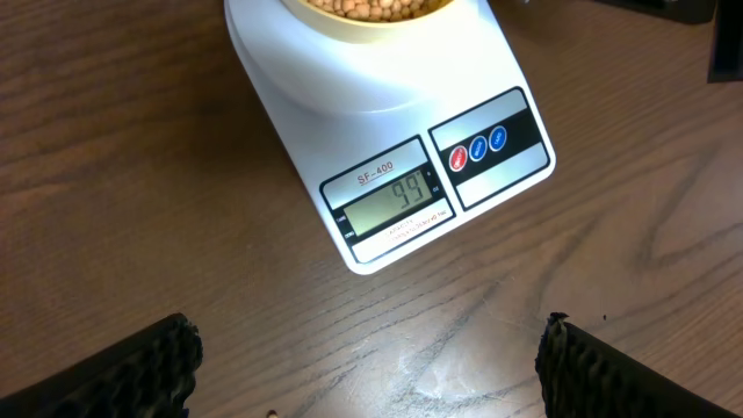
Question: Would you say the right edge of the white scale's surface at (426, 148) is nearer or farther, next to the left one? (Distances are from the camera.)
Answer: farther

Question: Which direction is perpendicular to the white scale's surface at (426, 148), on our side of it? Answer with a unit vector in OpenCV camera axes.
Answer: [0.18, 0.06, -0.98]

